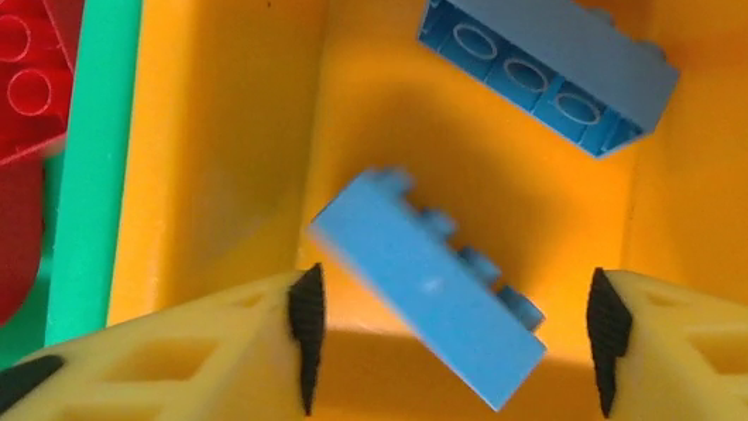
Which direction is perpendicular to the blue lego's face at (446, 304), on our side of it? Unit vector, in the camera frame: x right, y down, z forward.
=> (-0.19, 0.19, -0.96)
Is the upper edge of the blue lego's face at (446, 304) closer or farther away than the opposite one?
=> closer
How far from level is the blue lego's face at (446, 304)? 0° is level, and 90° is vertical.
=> 2 degrees
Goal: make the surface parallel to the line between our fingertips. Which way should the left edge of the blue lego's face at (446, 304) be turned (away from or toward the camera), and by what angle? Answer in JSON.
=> {"turn": "toward", "degrees": 3}
